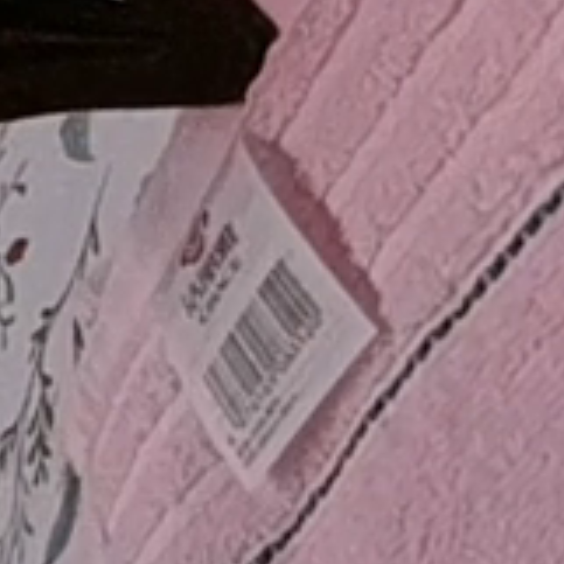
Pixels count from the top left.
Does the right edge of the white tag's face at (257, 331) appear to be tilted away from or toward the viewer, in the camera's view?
toward
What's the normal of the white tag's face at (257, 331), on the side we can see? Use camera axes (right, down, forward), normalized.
(-0.71, -0.02, -0.71)
